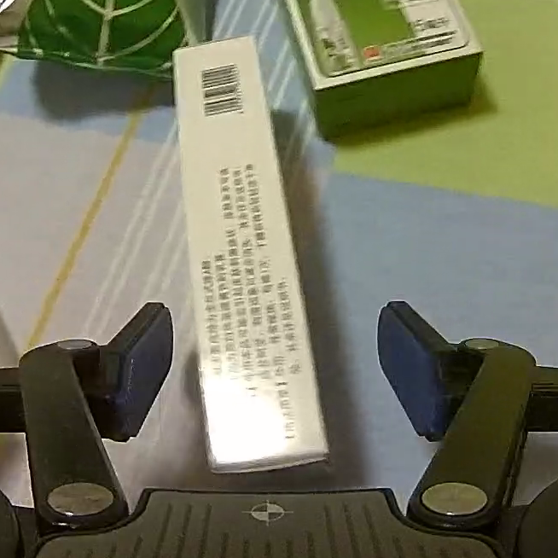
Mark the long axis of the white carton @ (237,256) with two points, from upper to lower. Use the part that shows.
(212,41) and (266,469)
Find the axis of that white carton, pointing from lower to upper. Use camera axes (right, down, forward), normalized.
x=-0.14, y=-0.88, z=0.44
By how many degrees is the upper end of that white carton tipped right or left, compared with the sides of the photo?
Left by 7 degrees
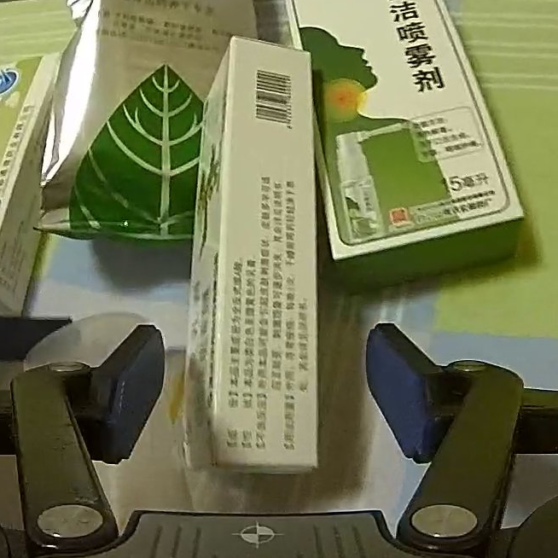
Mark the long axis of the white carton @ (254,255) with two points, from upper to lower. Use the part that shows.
(264,38) and (244,471)
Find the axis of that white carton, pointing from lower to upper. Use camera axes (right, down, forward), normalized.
x=0.03, y=-0.95, z=0.33
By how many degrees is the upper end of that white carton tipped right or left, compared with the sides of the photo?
Right by 3 degrees
